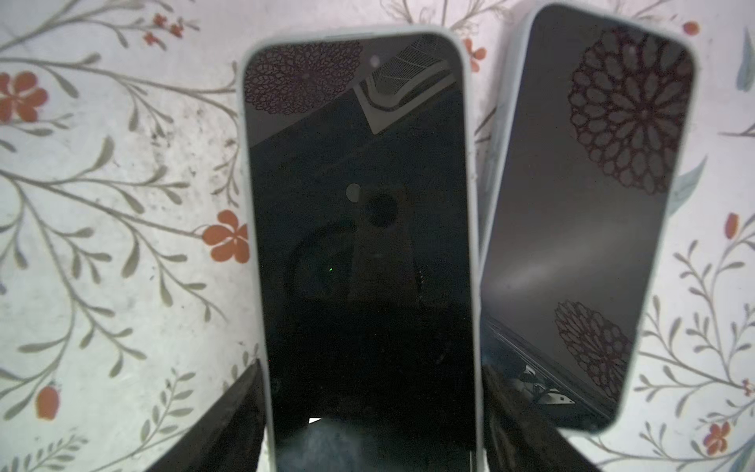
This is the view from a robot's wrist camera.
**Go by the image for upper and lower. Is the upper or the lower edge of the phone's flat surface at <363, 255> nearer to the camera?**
upper

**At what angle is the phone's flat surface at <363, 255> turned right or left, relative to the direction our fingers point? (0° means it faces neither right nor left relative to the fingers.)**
right by 2°

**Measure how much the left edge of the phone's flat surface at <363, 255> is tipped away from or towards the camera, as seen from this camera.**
0°

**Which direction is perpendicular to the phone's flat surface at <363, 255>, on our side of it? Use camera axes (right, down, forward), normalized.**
[0.05, 0.08, -1.00]

